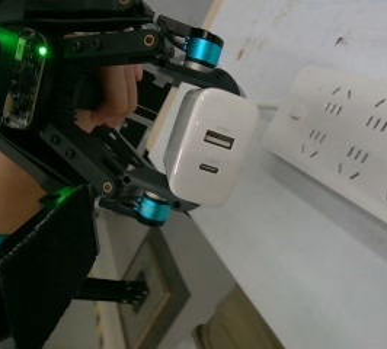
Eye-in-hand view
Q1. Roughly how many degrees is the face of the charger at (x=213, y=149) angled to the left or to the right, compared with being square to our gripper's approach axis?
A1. Right by 7 degrees

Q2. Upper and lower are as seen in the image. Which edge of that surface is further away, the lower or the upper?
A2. Lower

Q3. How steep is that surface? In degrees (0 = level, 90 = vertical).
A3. 69 degrees

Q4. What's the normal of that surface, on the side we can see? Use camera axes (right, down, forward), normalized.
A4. x=0.07, y=0.26, z=-0.96

